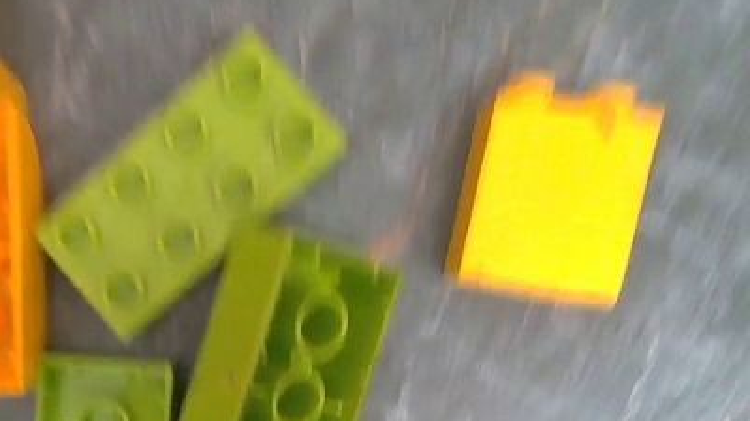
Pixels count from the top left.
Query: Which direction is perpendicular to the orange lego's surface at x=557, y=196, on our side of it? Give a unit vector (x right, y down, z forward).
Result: (0.12, -0.11, -0.99)
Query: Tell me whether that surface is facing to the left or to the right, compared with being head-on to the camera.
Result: Right.
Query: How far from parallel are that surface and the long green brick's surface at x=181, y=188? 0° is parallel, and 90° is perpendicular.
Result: 1 deg.
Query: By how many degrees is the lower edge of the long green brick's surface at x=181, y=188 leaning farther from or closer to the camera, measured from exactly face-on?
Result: 9 deg closer.
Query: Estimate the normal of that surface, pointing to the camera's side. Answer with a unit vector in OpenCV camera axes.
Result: (0.13, -0.12, -0.98)
